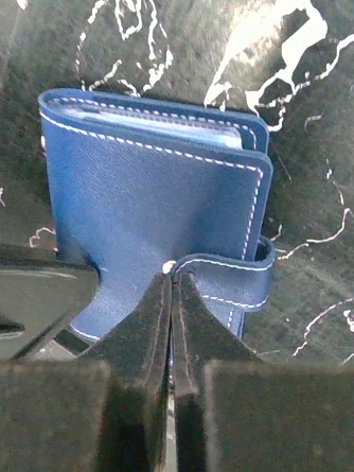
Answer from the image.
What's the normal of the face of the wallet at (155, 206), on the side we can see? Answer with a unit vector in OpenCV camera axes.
x=-0.32, y=0.60, z=-0.73
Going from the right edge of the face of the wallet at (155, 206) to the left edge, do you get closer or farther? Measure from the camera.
Farther
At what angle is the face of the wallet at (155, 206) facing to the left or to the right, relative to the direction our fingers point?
Left by 20 degrees
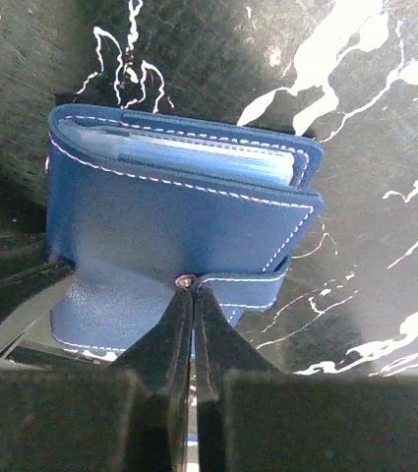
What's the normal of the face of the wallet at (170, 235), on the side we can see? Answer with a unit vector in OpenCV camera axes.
x=-0.02, y=0.76, z=-0.65
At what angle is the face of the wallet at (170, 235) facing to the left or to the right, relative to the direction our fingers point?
Left by 3 degrees
